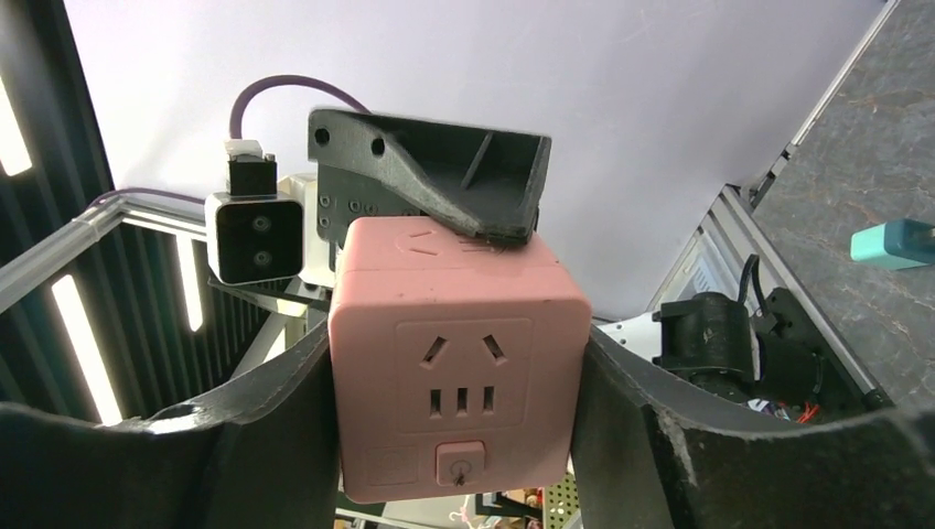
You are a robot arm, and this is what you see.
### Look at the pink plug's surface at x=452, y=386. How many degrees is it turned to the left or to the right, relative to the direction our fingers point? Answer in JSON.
{"direction": "right", "degrees": 9}

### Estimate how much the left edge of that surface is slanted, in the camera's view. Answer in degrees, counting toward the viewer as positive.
8

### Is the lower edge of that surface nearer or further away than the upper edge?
Further away

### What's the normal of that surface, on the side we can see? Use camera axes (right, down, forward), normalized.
(0.14, 0.35, -0.93)

